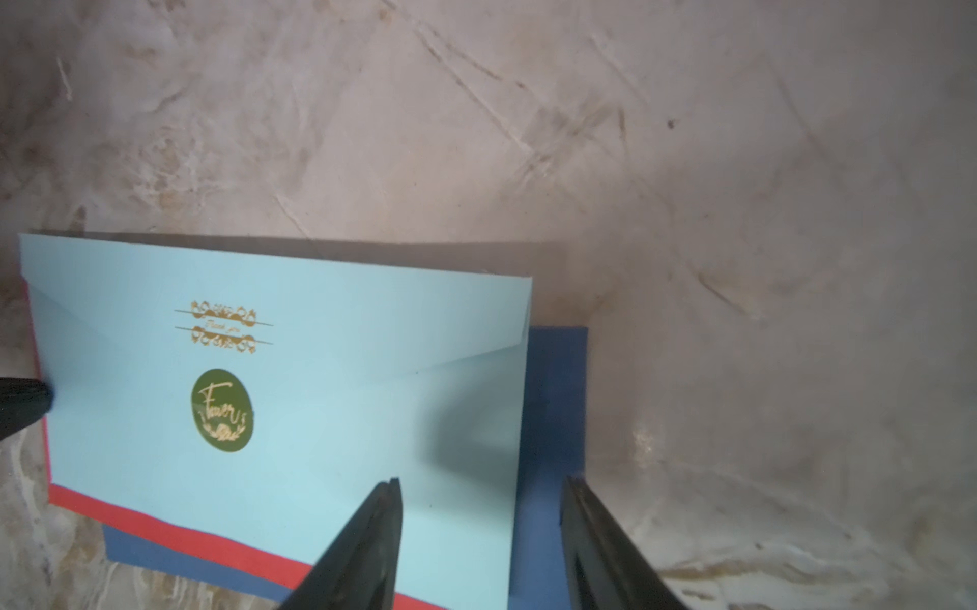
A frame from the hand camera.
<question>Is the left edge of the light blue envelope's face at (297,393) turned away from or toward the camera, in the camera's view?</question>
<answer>Away from the camera</answer>
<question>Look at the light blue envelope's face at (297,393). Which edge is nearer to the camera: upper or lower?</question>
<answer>The upper edge</answer>
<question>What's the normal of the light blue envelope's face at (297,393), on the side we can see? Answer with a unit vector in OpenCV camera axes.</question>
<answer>(-0.19, 0.13, -0.97)</answer>
